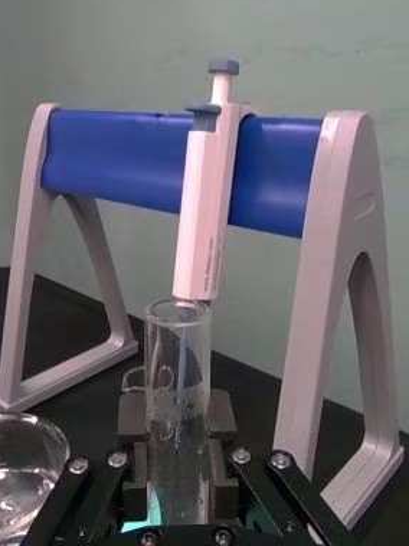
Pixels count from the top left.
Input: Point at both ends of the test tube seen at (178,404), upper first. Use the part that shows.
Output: (174,298) and (182,523)
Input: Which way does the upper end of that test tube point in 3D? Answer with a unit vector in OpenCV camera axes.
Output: x=-0.03, y=-0.99, z=-0.16
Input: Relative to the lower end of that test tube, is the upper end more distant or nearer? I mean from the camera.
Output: Nearer
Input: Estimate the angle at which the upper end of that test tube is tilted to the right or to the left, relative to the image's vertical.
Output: To the left by 2°
